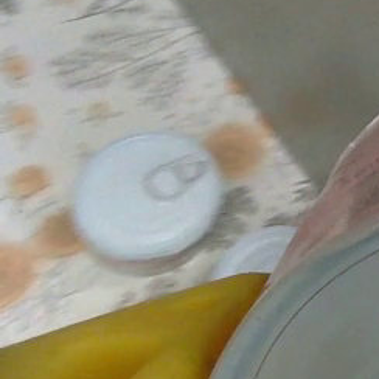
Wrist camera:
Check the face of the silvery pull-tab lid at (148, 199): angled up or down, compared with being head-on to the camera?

Up

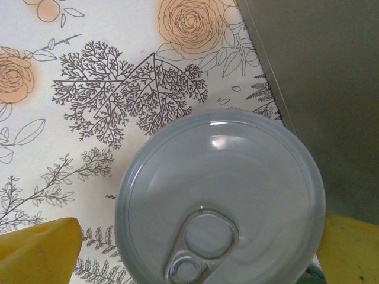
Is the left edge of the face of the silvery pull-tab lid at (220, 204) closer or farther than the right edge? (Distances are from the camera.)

Closer

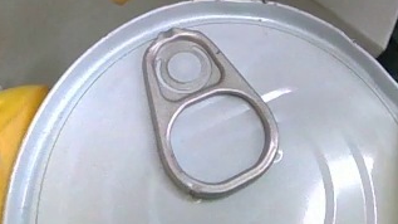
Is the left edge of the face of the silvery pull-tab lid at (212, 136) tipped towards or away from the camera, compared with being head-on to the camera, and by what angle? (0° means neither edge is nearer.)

Towards by 5 degrees

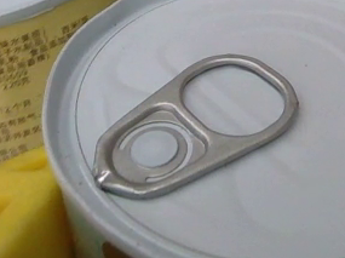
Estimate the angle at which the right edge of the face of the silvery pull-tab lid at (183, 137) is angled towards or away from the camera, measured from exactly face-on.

Towards by 8 degrees

